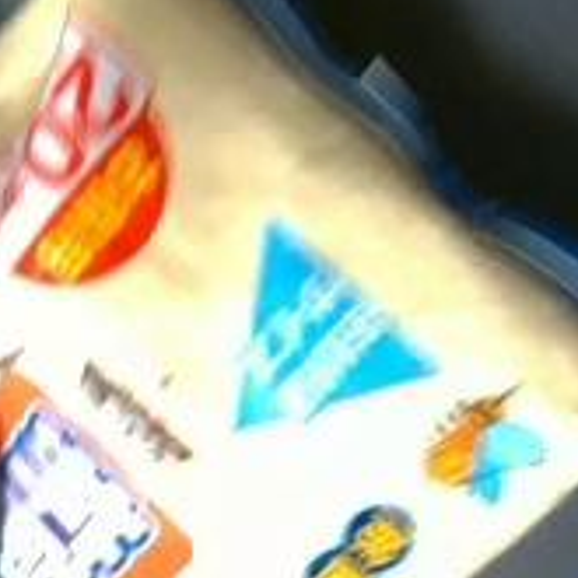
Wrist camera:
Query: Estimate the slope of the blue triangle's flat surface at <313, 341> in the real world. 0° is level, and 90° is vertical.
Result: 9°
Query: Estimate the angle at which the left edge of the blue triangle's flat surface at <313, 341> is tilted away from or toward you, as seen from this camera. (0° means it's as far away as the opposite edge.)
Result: 5° toward
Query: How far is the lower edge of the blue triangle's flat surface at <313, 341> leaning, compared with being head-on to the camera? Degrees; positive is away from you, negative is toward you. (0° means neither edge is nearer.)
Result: 3
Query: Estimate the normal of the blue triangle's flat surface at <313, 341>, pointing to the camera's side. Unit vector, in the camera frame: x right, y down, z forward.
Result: x=0.06, y=0.00, z=-1.00
